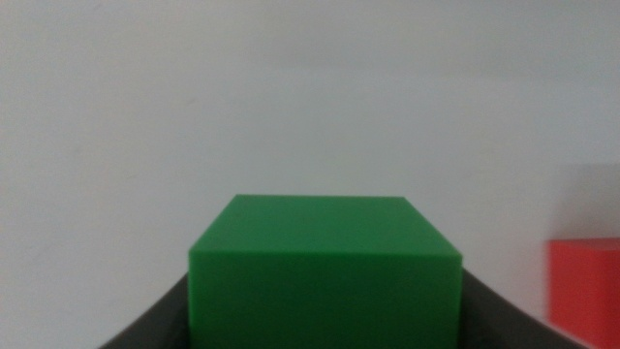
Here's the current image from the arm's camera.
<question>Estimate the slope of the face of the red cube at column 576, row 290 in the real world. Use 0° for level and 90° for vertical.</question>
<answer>88 degrees</answer>
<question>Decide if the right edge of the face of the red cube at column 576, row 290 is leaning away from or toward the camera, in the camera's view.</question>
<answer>toward the camera</answer>
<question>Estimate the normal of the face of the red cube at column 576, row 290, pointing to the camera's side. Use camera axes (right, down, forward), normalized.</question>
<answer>x=-1.00, y=-0.02, z=0.04</answer>
